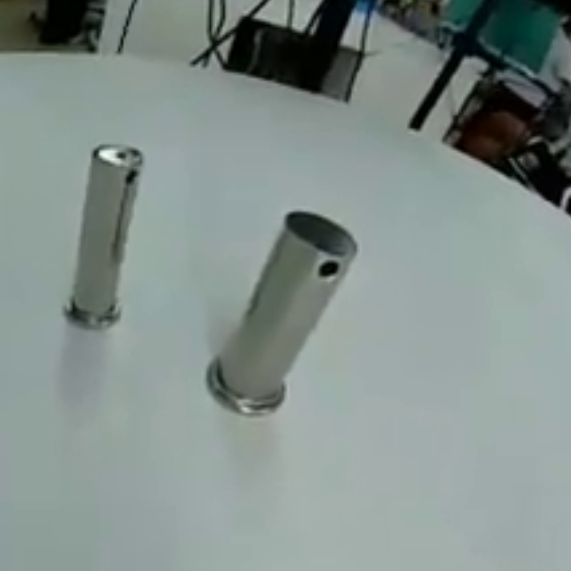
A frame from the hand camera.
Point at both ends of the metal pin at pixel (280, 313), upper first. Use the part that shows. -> (331, 221) and (229, 407)
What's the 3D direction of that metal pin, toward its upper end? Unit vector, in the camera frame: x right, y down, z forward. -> (0.39, -0.75, -0.53)
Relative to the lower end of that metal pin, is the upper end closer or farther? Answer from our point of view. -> closer
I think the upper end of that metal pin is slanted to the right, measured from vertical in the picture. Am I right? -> yes
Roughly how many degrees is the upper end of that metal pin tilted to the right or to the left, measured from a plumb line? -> right by 2°
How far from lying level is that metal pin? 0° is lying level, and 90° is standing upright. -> 88°
